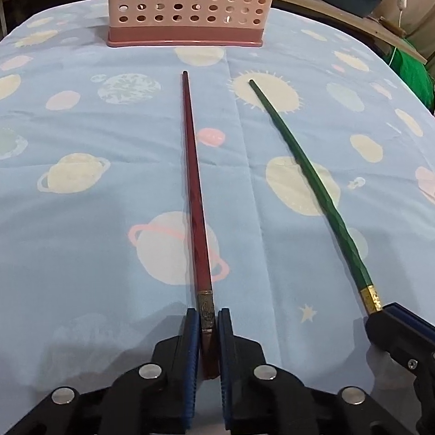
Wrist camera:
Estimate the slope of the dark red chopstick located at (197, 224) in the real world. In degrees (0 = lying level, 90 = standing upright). 1°
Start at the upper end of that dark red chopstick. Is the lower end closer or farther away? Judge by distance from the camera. closer
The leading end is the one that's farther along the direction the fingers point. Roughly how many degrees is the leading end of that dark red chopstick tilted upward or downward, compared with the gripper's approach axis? up by 47°
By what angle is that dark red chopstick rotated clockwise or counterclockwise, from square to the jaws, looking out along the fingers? CCW by 8°
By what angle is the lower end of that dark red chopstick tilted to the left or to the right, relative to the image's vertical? right by 5°
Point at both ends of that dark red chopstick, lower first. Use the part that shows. (212, 378) and (184, 71)
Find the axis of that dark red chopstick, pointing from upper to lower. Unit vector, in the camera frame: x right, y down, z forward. [0.11, 0.84, -0.54]
